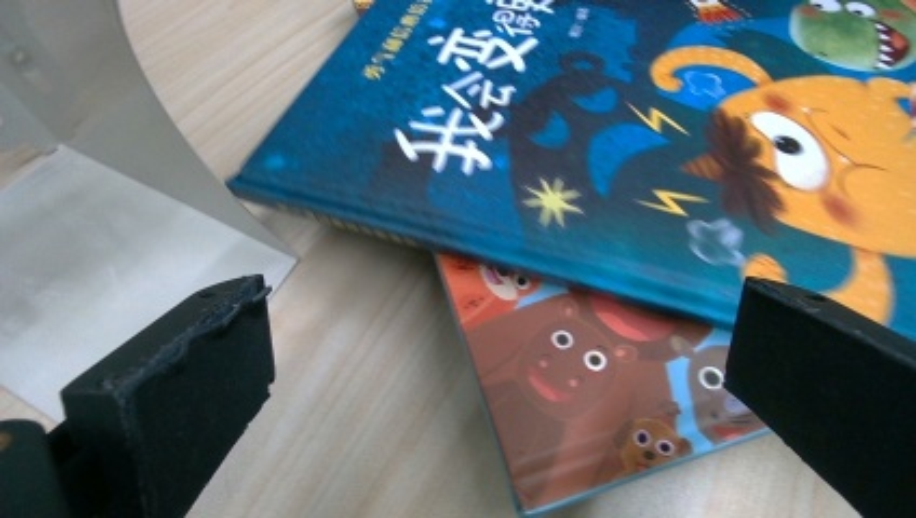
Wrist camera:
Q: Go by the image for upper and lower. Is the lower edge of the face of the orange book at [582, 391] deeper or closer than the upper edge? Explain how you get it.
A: Normal (right, down, forward): (-0.02, -0.54, -0.84)
Result: Closer.
